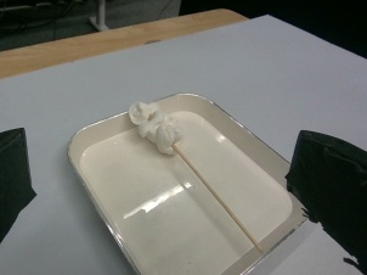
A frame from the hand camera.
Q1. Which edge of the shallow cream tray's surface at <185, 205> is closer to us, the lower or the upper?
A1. The lower edge.

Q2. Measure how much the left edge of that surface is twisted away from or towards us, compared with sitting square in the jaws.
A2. Towards us by 4 deg.

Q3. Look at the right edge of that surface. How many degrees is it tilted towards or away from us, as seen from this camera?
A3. Away from us by 15 deg.

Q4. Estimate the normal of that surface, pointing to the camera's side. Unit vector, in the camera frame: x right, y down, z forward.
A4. [0.21, -0.68, -0.70]

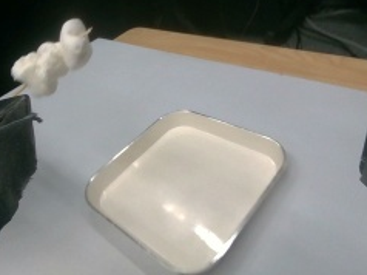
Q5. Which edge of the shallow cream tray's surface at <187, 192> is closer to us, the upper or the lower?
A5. The lower edge.

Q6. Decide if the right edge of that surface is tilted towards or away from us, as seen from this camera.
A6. Towards us.

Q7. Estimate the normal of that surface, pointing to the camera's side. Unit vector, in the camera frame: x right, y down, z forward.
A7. [-0.21, -0.73, -0.64]

